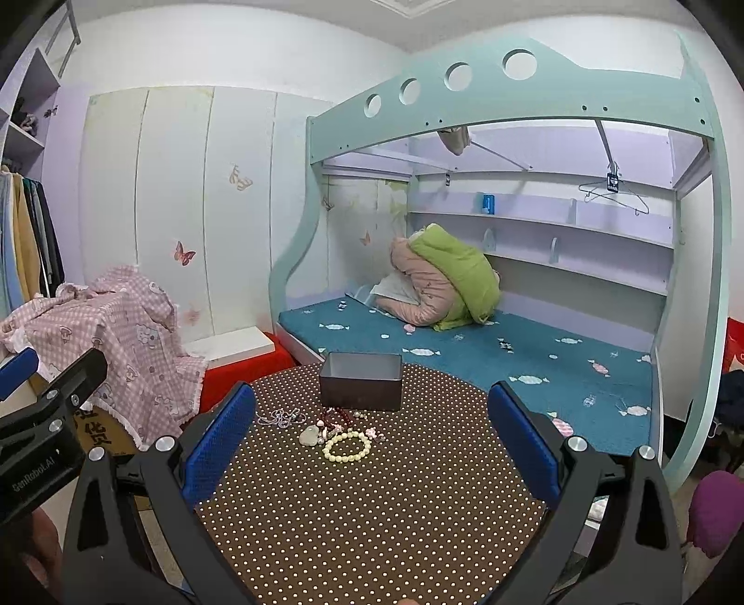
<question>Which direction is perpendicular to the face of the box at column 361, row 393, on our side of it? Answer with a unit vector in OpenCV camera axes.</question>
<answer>(-0.09, 0.29, -0.95)</answer>
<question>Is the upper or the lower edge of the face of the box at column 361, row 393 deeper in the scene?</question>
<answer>Lower</answer>
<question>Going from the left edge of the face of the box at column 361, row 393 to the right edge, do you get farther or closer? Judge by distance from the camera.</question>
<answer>Closer</answer>
